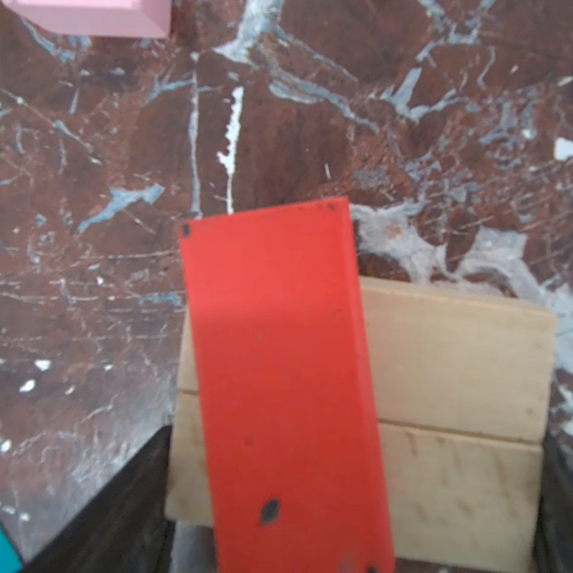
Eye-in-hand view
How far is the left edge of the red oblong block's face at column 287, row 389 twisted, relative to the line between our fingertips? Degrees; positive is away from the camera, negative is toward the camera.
1
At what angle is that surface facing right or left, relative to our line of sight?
9° left.
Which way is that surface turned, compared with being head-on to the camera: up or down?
Down.
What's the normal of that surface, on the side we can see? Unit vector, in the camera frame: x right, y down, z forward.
x=-0.15, y=0.15, z=-0.98
